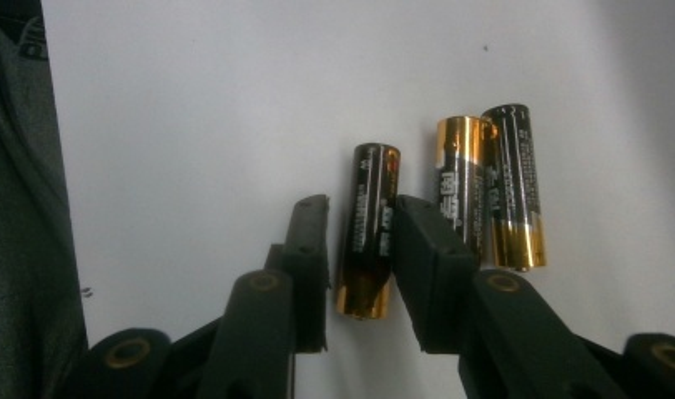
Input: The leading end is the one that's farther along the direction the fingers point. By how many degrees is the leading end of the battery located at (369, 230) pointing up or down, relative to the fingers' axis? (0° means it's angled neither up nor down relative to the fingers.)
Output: Up by 67°
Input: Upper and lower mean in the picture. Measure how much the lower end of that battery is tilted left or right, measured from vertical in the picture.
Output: Left by 7°
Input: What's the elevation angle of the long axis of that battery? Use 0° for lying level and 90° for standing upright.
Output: 1°
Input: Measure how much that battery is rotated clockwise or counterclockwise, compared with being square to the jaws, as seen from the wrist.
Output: Clockwise by 8°
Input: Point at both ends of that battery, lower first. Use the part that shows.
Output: (359, 318) and (380, 144)
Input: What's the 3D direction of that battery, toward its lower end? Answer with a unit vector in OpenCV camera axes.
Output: [-0.13, 0.99, -0.11]
